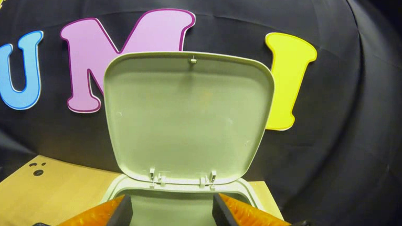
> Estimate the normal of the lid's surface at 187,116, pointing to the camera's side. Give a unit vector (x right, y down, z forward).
x=0.08, y=0.37, z=-0.92
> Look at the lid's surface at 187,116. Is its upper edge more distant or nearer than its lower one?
Nearer
